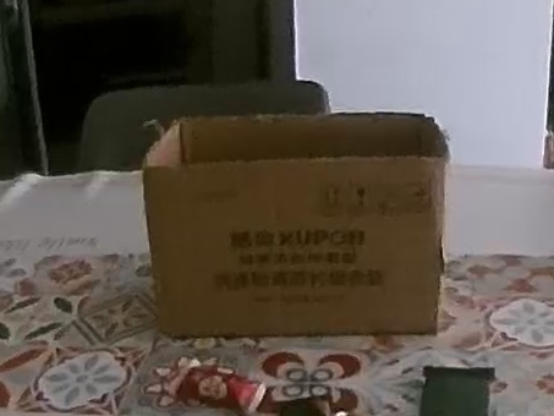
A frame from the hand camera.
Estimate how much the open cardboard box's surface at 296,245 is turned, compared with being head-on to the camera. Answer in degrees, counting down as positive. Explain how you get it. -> Normal (right, down, forward): (-0.09, 0.37, -0.92)
Result: 25
